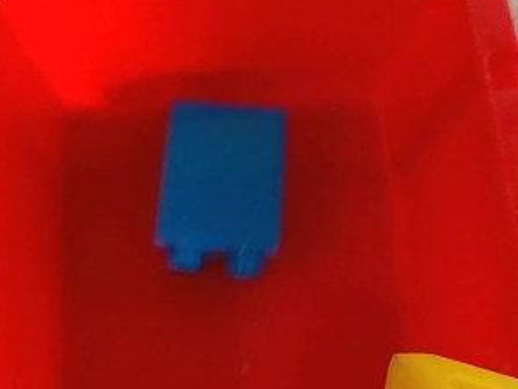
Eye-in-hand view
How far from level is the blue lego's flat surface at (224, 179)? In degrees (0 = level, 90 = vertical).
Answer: 3°.
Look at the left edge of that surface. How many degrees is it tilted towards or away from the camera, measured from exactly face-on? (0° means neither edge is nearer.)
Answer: Towards by 1°.
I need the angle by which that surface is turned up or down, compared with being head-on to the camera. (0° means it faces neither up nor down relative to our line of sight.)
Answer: Up by 13°.
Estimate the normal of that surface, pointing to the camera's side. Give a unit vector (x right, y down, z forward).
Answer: [0.07, -0.20, -0.98]
